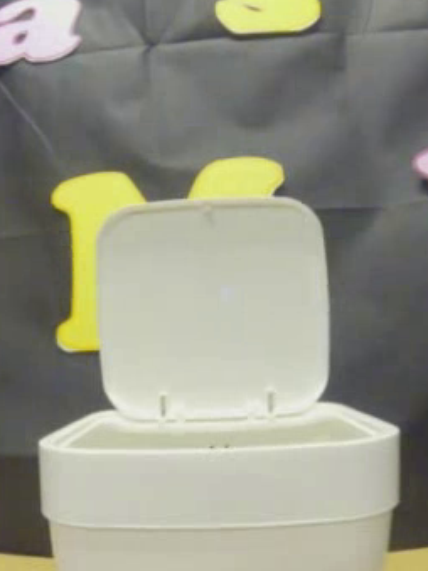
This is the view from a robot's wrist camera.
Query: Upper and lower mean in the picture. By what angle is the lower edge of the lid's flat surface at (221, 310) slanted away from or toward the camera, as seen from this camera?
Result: Toward by 3°
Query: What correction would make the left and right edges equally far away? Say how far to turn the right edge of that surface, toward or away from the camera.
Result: Turn it away from the camera by 4°
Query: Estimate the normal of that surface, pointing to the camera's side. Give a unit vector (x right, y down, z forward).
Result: x=-0.08, y=-0.10, z=-0.99
